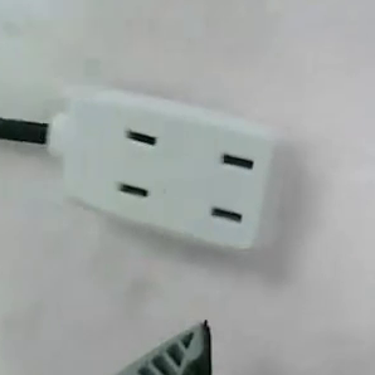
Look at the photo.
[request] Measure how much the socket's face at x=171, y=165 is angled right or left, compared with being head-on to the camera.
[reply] left by 12 degrees
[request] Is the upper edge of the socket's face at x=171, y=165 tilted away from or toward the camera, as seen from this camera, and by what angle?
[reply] toward by 13 degrees
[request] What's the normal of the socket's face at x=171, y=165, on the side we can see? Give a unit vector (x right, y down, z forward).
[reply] (-0.18, 0.25, -0.95)
